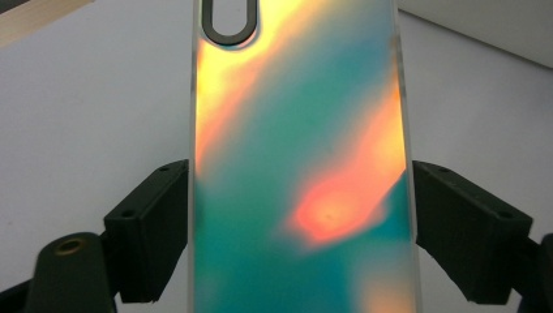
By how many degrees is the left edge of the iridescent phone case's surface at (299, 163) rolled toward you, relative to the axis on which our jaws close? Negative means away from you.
2
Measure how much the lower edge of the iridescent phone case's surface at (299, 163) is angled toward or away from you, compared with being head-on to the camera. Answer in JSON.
{"direction": "toward", "degrees": 8}
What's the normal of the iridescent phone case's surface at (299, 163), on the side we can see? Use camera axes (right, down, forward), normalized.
(0.03, -0.16, -0.99)
